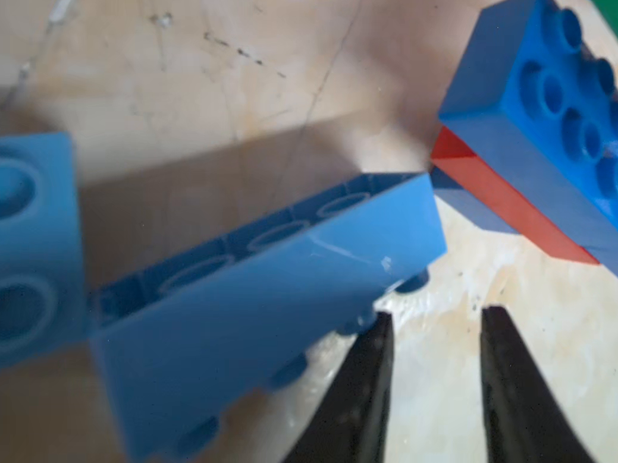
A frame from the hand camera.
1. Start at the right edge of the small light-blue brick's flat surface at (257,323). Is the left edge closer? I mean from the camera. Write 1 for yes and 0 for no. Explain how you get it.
Normal (right, down, forward): (0.39, 0.15, -0.91)
Result: 1
